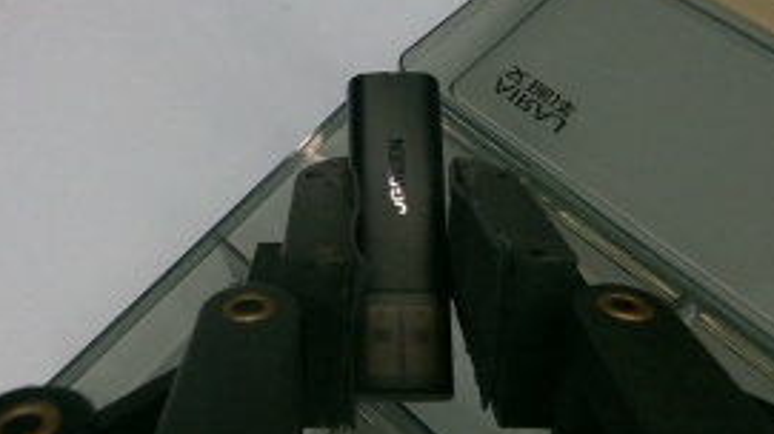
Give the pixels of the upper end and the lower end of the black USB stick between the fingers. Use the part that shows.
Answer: (396, 74) and (406, 398)
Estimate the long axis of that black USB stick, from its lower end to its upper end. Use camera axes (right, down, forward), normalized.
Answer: x=-0.02, y=-0.95, z=0.32
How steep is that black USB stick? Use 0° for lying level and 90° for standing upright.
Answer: 4 degrees
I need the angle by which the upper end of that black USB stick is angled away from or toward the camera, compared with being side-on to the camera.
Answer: 18 degrees away
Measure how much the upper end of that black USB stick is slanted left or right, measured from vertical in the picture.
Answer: 2 degrees left
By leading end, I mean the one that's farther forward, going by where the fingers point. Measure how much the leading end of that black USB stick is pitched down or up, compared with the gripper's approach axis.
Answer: 49 degrees up
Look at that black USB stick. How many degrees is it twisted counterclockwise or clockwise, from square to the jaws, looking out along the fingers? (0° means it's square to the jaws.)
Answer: 0 degrees
